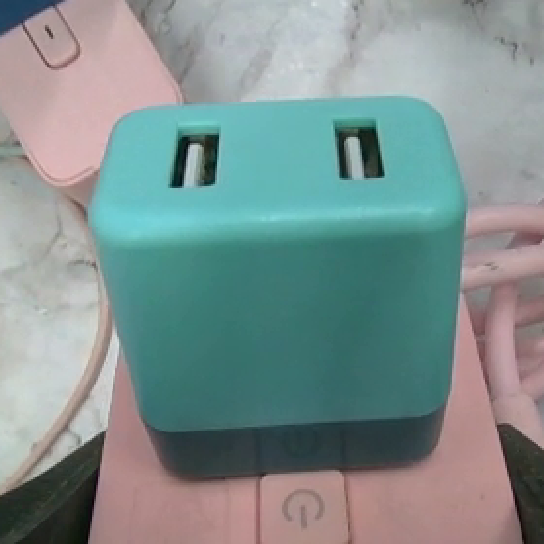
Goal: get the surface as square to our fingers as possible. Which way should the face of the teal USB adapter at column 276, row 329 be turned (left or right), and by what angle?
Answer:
Turn it left by 4 degrees.
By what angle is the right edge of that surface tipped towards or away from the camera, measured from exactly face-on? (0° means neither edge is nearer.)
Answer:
0 degrees.
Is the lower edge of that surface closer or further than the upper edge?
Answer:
Further.
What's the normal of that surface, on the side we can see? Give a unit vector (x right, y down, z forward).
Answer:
[0.00, 0.62, -0.79]
